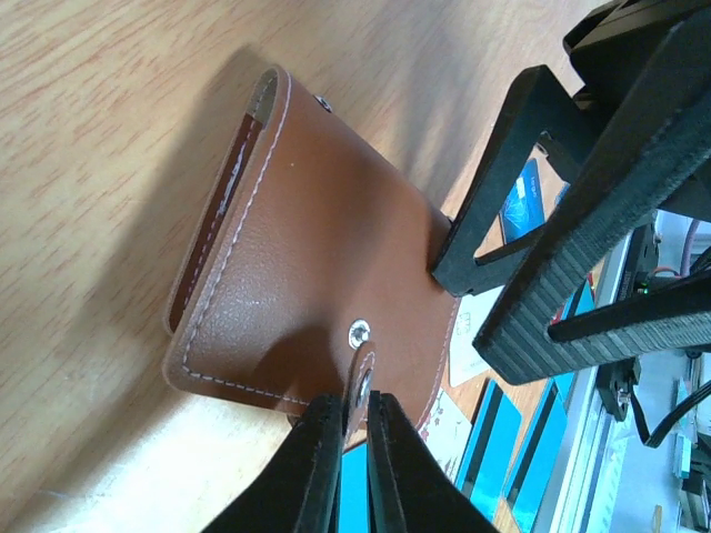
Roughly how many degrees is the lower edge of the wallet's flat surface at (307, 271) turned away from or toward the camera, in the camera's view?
7° away
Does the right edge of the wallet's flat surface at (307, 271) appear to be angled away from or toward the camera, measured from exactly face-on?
away
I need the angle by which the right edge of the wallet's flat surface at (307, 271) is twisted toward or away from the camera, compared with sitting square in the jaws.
50° away
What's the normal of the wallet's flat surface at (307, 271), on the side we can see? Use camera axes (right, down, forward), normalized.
x=0.76, y=0.08, z=-0.64
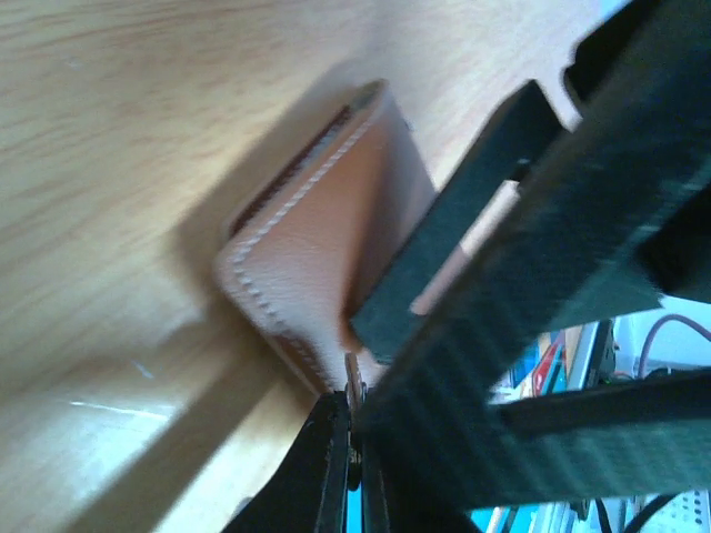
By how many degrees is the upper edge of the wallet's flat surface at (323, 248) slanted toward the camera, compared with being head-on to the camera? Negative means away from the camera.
-6
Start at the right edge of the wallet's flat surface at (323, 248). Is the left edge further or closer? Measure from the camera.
closer
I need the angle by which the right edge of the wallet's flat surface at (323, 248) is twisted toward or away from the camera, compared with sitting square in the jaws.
49° away
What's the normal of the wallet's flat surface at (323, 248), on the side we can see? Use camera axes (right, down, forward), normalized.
x=0.75, y=-0.04, z=-0.65
